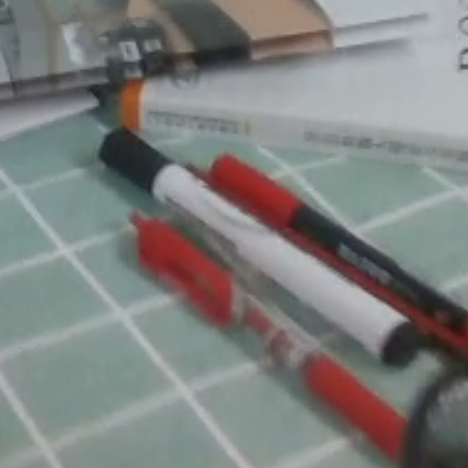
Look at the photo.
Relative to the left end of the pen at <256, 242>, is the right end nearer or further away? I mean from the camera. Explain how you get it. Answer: Ends: right <416, 353>; left <104, 138>
Axis, left to right (right, down, forward): [0.68, 0.46, -0.57]
Result: Nearer.
